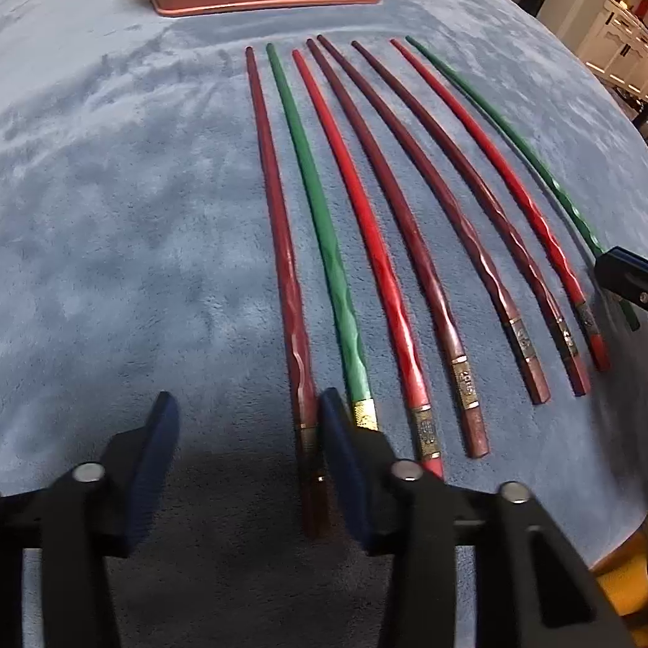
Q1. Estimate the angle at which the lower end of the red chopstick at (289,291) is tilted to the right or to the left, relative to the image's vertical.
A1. To the right by 8°

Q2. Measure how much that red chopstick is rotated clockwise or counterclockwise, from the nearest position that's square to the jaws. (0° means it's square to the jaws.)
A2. Counterclockwise by 6°

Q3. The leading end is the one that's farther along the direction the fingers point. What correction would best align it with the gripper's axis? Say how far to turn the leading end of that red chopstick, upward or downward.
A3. Turn it downward by 54°

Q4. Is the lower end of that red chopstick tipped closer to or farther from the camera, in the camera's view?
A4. Closer to the camera

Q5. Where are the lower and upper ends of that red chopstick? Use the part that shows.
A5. (316,537) and (248,46)

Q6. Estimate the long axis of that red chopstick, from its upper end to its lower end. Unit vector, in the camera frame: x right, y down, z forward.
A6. x=0.15, y=0.95, z=-0.26

